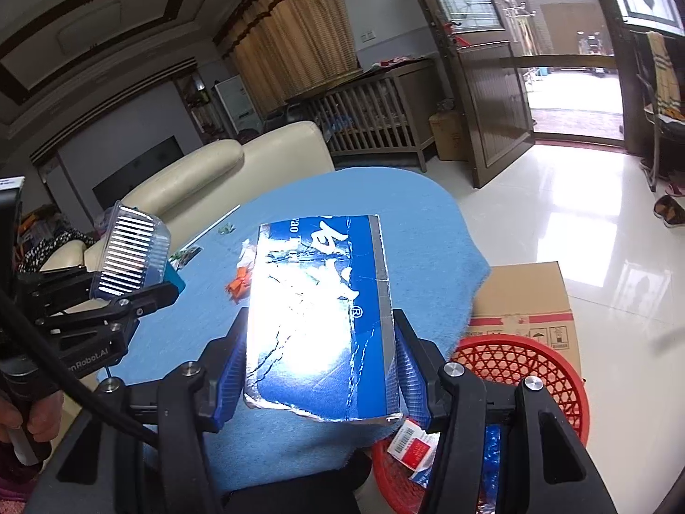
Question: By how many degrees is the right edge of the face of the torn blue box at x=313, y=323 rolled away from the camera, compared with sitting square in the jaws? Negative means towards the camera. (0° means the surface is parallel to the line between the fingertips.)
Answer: -4

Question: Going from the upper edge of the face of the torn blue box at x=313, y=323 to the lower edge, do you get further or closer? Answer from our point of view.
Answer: Closer.

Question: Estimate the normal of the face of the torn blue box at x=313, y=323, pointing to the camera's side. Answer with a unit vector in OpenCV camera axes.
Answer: [0.01, -0.47, -0.88]

